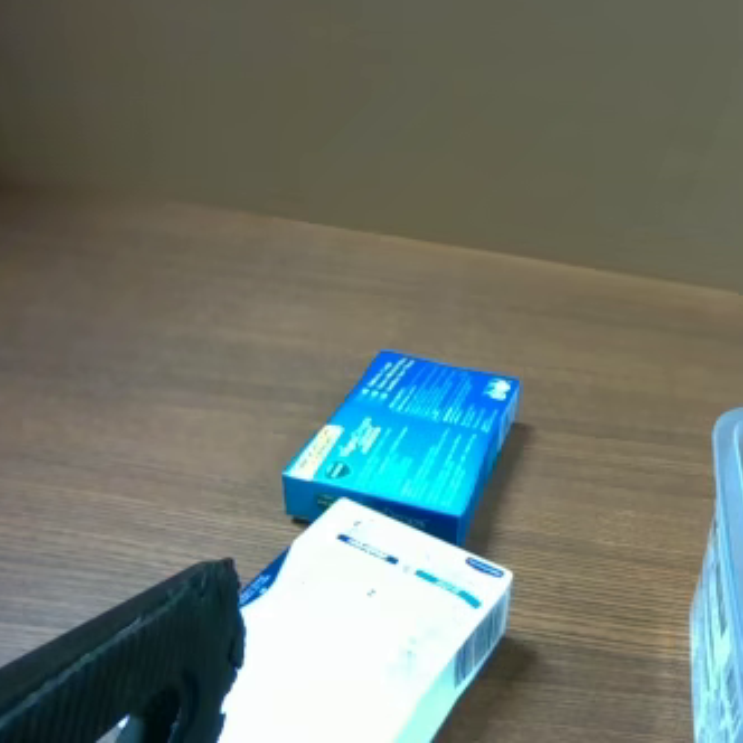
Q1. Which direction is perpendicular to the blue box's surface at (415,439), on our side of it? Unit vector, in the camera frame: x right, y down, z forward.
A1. (-0.01, -0.83, -0.56)

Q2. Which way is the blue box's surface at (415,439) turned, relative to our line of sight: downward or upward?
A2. Up.

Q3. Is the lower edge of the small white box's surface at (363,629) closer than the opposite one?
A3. Yes.

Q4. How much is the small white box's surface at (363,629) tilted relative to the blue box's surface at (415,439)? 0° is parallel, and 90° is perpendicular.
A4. 2 degrees.

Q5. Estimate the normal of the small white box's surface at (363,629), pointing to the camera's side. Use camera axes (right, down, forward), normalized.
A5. (0.02, -0.84, -0.55)

